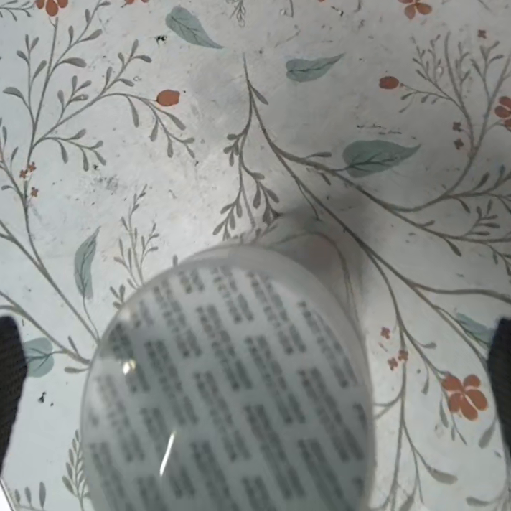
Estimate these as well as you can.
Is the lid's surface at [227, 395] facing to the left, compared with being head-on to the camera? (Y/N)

Y

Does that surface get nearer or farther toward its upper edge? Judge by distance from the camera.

nearer

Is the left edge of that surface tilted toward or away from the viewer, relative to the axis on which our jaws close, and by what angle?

9° away

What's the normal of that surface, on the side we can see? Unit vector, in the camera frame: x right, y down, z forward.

(-0.18, 0.14, -0.97)

